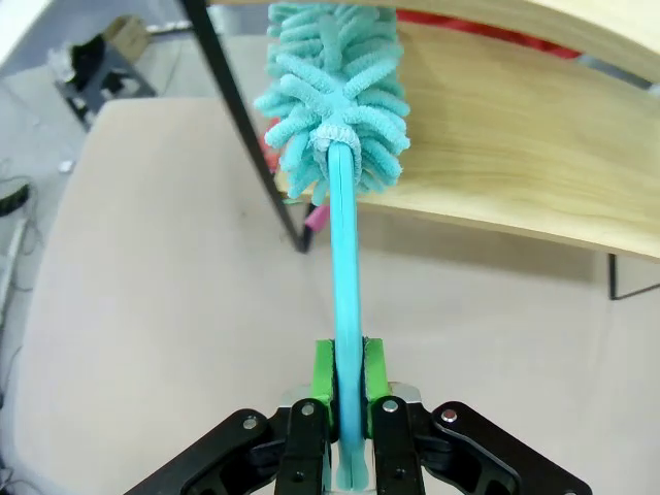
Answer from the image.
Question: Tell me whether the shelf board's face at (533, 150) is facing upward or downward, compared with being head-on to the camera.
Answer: up

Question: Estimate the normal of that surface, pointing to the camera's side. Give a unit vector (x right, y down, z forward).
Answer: (-0.07, -0.27, -0.96)

